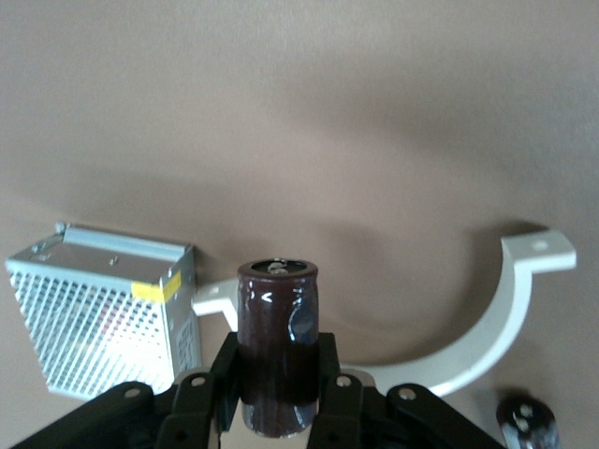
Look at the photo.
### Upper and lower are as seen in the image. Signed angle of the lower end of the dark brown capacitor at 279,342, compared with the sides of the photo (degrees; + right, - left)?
1

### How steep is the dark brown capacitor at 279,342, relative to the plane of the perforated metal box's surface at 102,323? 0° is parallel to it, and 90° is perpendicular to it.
17 degrees

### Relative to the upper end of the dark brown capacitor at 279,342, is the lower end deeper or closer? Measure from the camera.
deeper

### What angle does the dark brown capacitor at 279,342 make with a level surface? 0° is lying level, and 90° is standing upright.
17 degrees

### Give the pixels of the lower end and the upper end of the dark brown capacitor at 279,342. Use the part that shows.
280,437 and 278,258

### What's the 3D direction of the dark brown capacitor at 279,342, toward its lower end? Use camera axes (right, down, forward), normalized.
(0.00, 0.99, 0.13)

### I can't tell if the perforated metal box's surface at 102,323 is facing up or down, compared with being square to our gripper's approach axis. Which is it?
down

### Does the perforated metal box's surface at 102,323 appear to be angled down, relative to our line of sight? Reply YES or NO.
YES

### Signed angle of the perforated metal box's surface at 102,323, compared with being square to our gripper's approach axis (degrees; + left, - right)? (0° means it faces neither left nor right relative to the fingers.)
12

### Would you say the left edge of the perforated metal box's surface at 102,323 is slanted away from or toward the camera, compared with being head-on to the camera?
away

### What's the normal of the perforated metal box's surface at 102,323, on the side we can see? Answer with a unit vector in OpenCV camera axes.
(-0.19, 0.42, -0.89)

